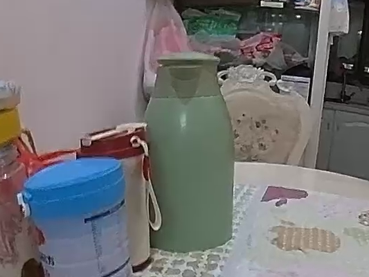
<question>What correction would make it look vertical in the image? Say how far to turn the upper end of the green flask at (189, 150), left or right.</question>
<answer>Turn it right by 6 degrees</answer>
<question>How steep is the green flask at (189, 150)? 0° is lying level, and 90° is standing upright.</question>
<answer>82 degrees</answer>
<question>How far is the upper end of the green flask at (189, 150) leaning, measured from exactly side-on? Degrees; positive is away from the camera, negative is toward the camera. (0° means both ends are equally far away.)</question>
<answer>-7</answer>
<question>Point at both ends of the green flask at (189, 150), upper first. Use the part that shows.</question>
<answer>(180, 53) and (200, 250)</answer>
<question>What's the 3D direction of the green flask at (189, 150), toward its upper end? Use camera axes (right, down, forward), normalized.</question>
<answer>[-0.12, -0.99, -0.08]</answer>
